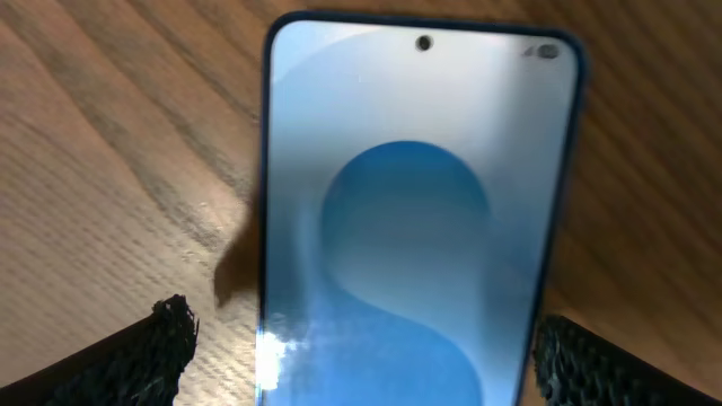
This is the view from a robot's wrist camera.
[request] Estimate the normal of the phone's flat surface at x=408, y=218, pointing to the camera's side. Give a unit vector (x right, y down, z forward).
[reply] (-0.01, 0.18, -0.98)
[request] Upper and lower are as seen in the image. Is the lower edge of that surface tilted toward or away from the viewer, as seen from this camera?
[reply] Away
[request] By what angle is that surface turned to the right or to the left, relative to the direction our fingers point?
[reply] 0°
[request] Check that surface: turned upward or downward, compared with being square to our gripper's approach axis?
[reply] Up
